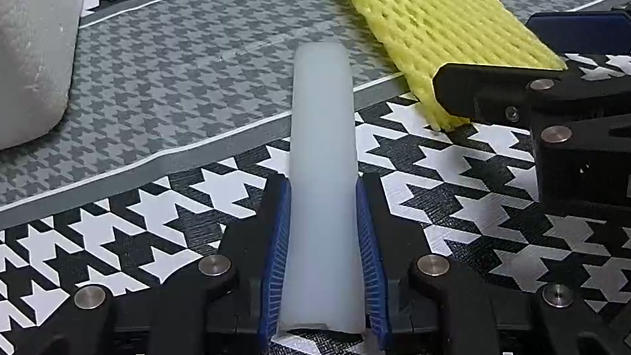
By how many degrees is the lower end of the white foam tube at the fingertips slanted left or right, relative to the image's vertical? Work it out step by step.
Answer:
Ends: lower (322, 333); upper (323, 42)
Result: 0 deg.
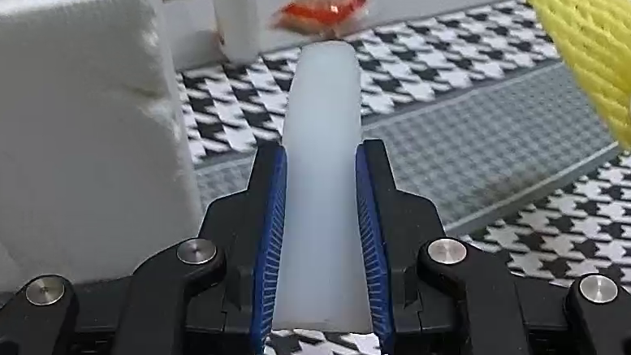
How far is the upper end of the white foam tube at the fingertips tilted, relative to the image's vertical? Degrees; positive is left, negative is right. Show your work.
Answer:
Ends: upper (327, 42); lower (318, 332)
Result: -2
